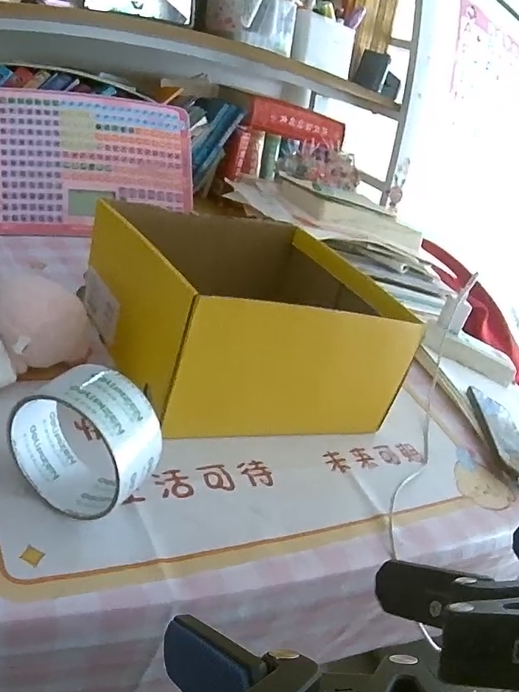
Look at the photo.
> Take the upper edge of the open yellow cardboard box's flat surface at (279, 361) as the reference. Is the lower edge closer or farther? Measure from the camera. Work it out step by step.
Normal (right, down, forward): (0.47, 0.54, -0.70)
Result: Farther.
